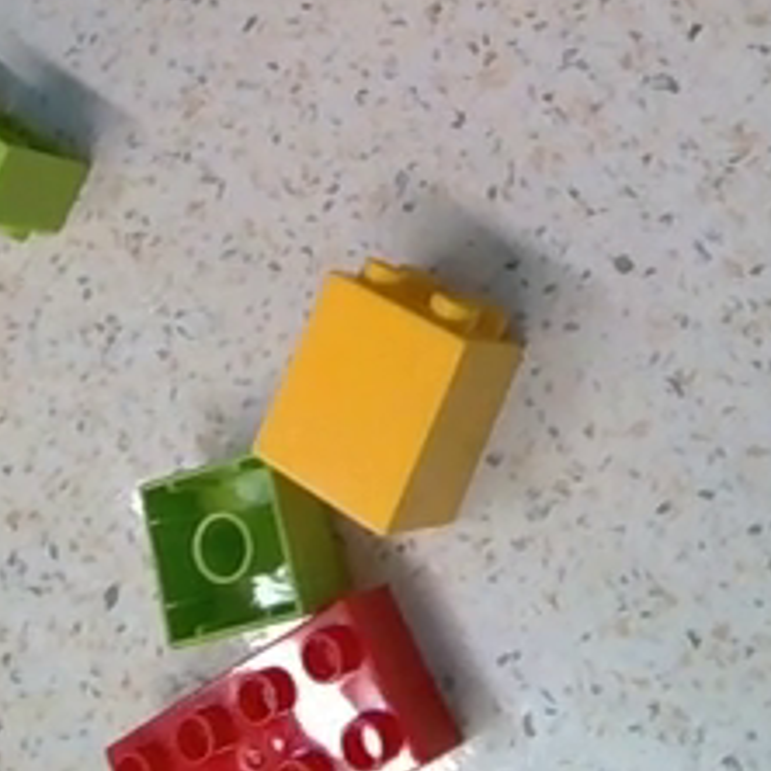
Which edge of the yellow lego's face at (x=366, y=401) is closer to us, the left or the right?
the right edge
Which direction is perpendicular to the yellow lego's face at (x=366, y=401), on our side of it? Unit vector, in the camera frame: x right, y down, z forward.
x=-0.42, y=-0.01, z=-0.91
